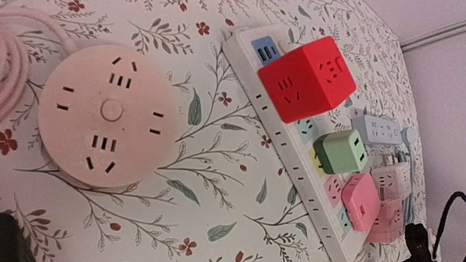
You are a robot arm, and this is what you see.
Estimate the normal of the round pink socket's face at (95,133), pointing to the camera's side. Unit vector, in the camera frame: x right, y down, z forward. x=0.58, y=-0.21, z=-0.79
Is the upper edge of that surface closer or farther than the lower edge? farther
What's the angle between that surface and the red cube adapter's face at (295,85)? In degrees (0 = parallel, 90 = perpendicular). 89 degrees
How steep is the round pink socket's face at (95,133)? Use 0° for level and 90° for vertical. 1 degree
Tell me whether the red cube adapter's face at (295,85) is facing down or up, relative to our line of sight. down
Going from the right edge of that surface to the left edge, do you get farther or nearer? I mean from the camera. farther
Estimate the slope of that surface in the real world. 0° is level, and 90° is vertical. 89 degrees
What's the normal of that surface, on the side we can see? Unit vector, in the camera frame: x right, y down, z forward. x=-0.67, y=0.42, z=-0.61
